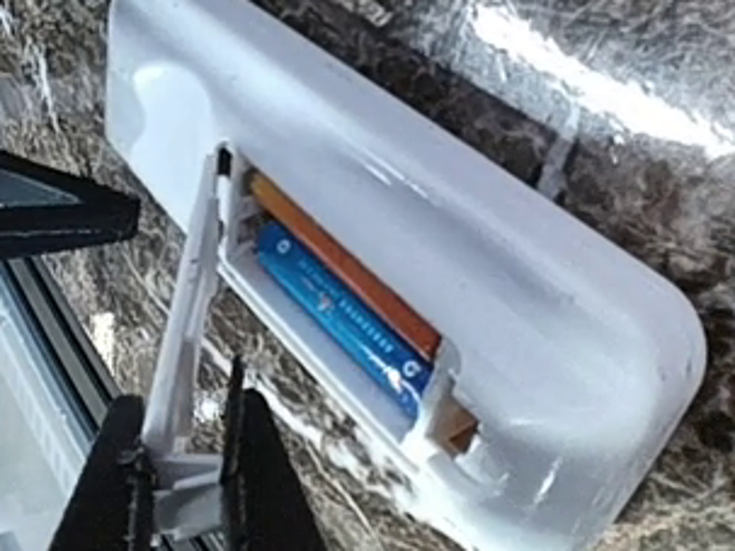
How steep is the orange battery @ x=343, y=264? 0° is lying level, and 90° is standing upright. 1°
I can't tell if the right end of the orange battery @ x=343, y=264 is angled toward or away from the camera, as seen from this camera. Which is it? Toward
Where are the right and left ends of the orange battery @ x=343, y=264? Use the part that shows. x=439, y=351 and x=248, y=176
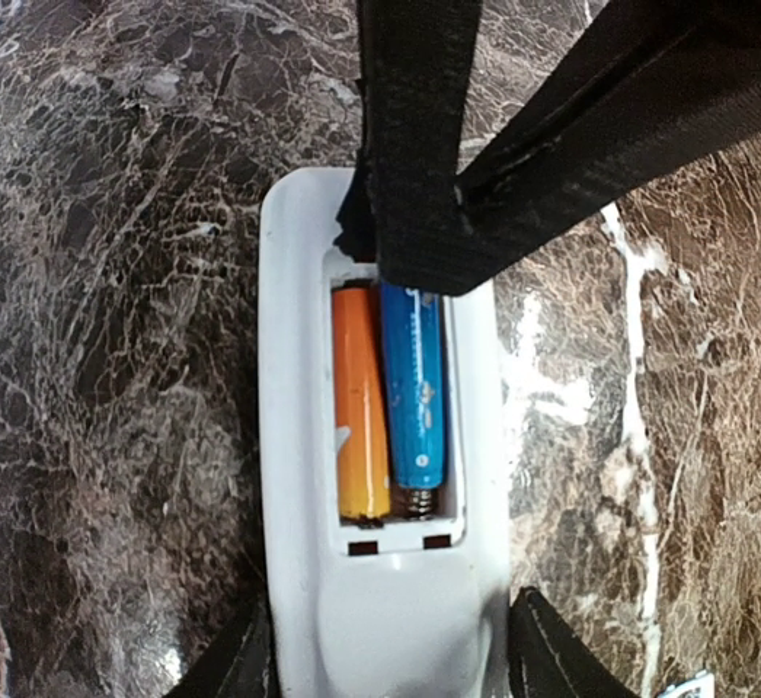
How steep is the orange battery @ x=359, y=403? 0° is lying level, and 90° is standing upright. 1°
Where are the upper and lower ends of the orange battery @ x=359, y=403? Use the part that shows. x=353, y=288 and x=366, y=519
